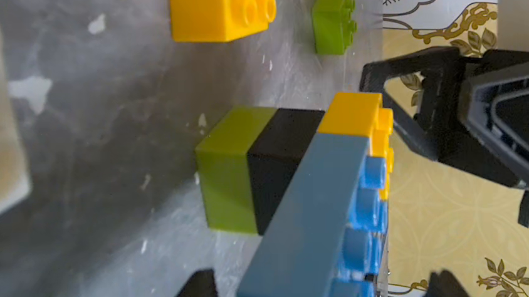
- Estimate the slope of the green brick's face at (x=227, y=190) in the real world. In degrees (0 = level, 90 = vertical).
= 88°
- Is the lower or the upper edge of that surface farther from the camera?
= lower
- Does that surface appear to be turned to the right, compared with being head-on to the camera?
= nope
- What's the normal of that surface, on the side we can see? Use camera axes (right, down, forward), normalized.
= x=-0.33, y=0.50, z=-0.80
